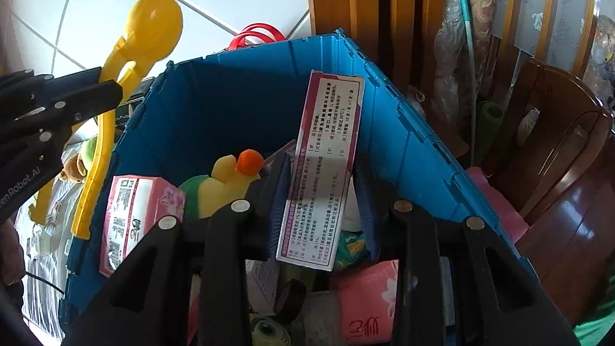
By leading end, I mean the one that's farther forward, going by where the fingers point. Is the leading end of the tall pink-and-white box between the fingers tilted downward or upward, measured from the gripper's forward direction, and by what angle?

Upward by 60°

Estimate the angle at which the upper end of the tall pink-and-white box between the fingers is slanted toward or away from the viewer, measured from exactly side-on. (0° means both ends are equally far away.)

Toward the viewer by 2°

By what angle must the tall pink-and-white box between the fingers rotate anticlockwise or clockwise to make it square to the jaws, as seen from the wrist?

Turn it anticlockwise by 10°

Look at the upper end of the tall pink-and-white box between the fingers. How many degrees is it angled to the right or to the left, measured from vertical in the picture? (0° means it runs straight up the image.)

To the right by 9°

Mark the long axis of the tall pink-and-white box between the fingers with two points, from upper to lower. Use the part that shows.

(335,72) and (305,268)

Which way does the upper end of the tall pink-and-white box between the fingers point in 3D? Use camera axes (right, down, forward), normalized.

(0.16, -0.99, -0.04)

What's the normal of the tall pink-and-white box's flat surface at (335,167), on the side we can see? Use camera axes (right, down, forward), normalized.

(-0.11, 0.05, -0.99)

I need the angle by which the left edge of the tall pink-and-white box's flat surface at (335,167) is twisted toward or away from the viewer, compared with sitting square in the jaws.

Away from the viewer by 4°

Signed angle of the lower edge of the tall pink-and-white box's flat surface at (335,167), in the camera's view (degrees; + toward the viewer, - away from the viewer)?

-2

